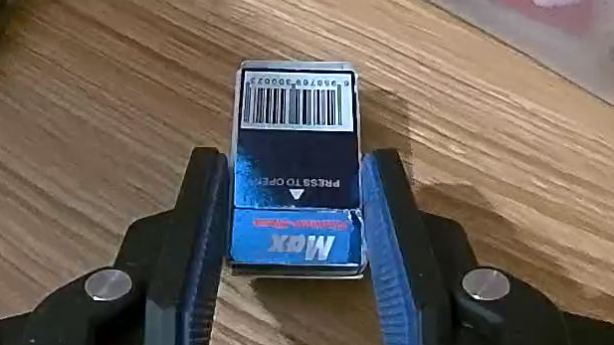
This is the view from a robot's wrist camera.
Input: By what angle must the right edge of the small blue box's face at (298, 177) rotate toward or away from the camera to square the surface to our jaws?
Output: 0°
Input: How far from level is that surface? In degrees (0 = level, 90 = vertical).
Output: 6°
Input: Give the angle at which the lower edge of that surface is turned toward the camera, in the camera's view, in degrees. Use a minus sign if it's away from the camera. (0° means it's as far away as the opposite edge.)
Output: 20
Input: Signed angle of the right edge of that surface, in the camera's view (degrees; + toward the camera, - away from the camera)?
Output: -1
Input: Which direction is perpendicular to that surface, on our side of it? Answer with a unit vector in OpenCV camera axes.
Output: [0.02, -0.36, -0.93]
